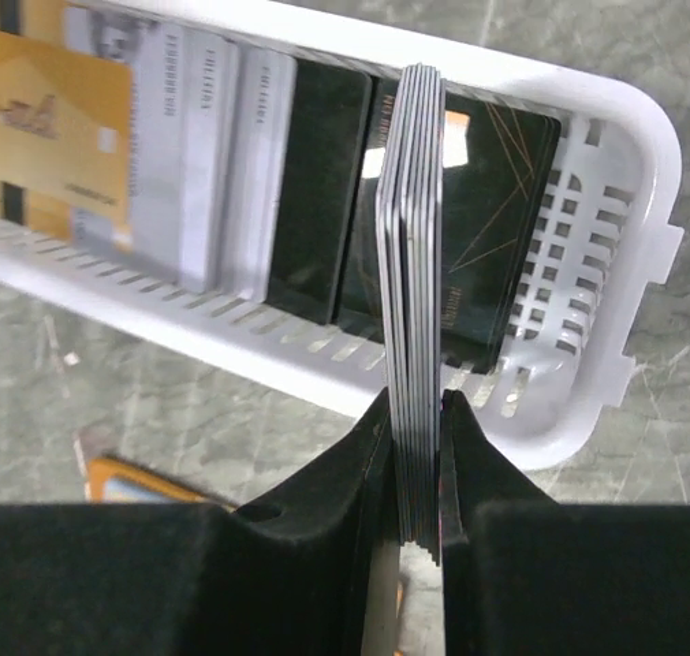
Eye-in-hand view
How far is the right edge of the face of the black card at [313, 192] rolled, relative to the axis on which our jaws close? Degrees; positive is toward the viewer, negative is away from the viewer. 15
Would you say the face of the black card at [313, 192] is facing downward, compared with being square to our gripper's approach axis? Nope.
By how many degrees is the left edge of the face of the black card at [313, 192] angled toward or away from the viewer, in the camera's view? Away from the viewer by 28°.
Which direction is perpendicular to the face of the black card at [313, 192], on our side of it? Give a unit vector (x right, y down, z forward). (-0.42, 0.28, -0.87)
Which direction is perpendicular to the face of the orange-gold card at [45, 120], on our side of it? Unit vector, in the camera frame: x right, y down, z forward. (-0.48, 0.26, -0.84)
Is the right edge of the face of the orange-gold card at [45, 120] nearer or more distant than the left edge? Nearer.
